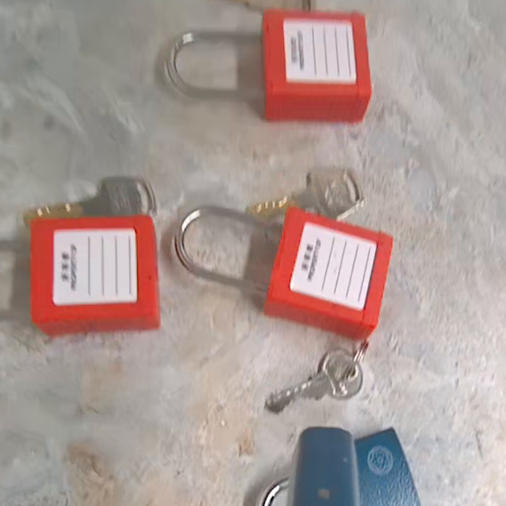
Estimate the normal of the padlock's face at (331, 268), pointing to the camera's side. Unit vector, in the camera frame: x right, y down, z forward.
[0.05, -0.36, -0.93]
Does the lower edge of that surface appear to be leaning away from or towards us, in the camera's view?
Towards
